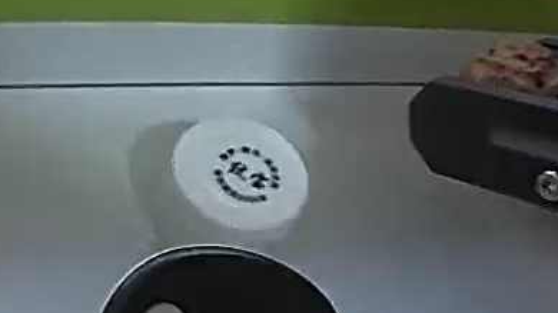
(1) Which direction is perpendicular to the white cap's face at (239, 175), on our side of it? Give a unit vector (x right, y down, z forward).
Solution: (0.31, -0.59, -0.75)
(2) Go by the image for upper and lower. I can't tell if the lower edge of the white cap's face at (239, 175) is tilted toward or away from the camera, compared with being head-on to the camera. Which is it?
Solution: toward
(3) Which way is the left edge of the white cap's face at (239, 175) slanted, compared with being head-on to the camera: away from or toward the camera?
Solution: toward
